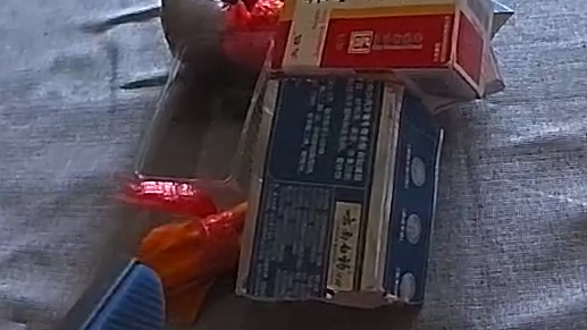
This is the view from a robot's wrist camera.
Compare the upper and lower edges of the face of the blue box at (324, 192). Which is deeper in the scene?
upper
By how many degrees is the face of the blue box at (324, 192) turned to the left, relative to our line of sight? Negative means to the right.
14
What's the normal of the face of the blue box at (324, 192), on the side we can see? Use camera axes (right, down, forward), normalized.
(-0.28, -0.26, -0.92)
